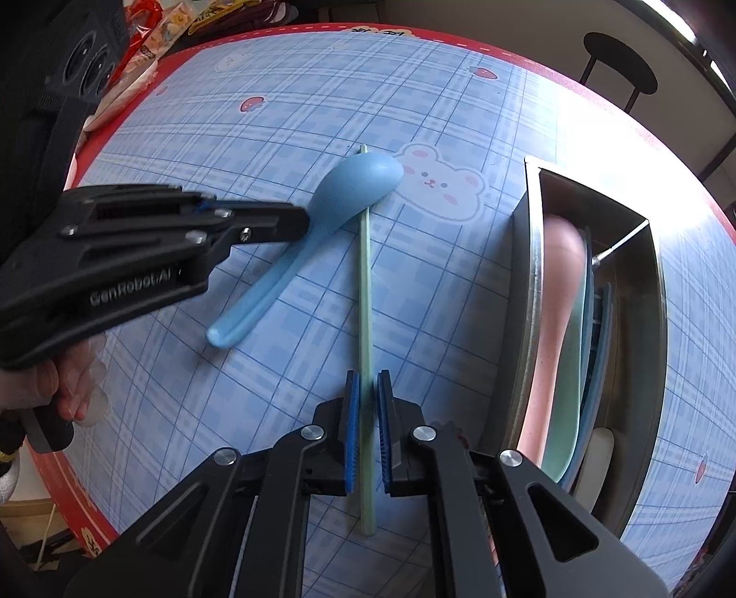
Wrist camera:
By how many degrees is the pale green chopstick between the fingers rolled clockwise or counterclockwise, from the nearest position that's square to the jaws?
CCW by 1 degree
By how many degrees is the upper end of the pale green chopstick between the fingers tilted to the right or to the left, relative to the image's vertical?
Left by 1 degree
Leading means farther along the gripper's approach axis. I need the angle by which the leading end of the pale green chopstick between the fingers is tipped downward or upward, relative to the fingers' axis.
Up by 61 degrees
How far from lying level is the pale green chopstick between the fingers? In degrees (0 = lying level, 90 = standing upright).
1 degree
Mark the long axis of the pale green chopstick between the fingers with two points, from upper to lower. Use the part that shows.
<364, 208> and <367, 535>
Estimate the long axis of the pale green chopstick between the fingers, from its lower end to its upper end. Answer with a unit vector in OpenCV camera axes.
(-0.01, -0.96, 0.26)
